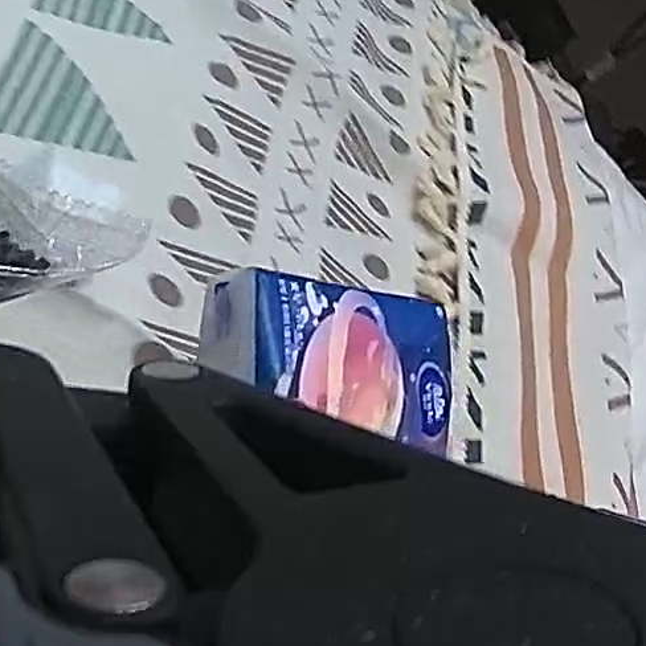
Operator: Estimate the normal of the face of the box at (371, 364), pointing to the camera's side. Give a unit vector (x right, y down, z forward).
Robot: (0.76, -0.18, -0.62)
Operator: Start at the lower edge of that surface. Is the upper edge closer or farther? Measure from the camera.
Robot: farther
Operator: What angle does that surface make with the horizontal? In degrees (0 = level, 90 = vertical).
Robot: 14 deg
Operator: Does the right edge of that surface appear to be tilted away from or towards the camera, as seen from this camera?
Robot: away from the camera
